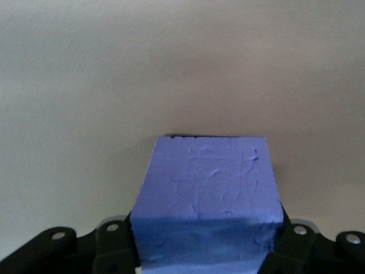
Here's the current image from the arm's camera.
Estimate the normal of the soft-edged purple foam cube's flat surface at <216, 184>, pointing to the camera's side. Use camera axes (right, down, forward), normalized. (0.00, -0.82, -0.57)
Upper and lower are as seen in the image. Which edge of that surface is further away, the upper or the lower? Upper.
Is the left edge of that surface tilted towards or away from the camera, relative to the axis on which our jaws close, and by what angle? 6° towards.
